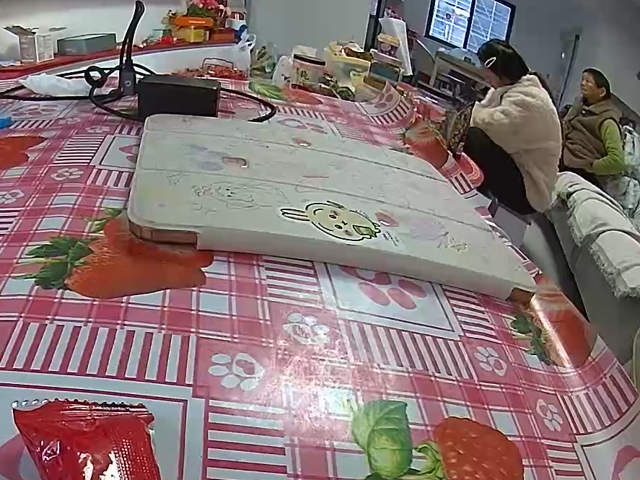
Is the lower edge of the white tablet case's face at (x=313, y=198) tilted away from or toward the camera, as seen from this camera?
toward
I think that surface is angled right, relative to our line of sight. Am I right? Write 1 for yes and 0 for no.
1
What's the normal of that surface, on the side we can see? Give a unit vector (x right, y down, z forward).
(0.27, -0.84, -0.48)
